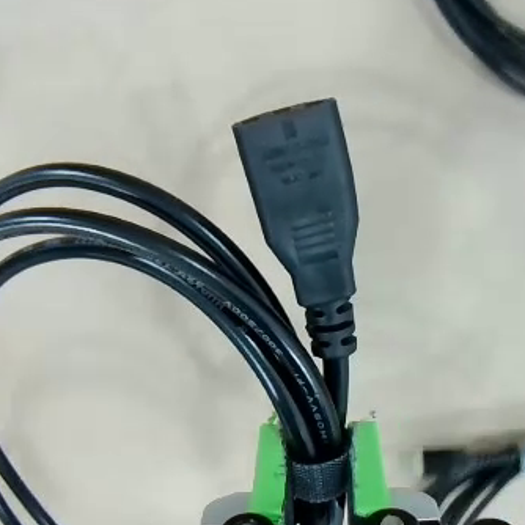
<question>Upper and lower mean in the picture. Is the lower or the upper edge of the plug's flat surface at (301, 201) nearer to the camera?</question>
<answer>The upper edge</answer>
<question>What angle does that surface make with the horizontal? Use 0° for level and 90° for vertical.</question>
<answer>7°</answer>
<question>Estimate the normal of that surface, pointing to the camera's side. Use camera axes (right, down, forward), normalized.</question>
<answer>[-0.02, 0.29, -0.96]</answer>
